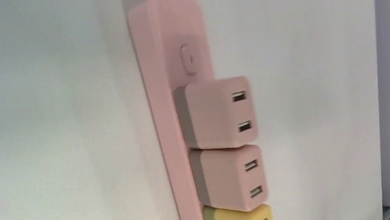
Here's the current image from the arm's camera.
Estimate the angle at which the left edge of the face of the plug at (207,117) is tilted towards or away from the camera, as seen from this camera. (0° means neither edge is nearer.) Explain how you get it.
Normal (right, down, forward): x=-0.68, y=0.20, z=-0.71
Result: Away by 42°.
